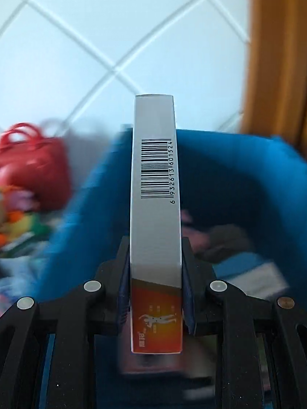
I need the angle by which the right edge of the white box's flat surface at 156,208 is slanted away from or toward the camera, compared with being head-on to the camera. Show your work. Normal (right, down, forward): x=0.03, y=-0.16, z=-0.99
Result: 2° away
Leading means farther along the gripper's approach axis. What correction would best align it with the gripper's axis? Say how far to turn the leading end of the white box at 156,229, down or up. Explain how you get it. Ends: upper 156,94; lower 157,362
Axis, lower to upper (right, down, forward): x=0.00, y=-0.99, z=0.15
Fingers: x=0.01, y=-0.34, z=0.94
Result: turn it 61° down
